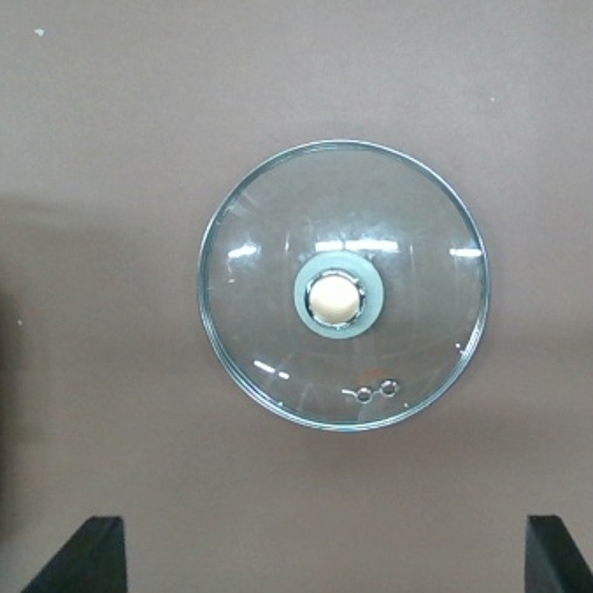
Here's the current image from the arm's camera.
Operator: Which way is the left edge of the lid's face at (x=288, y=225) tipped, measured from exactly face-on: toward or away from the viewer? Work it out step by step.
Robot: Normal (right, down, forward): (-0.18, 0.14, -0.97)
Result: Away from the viewer.
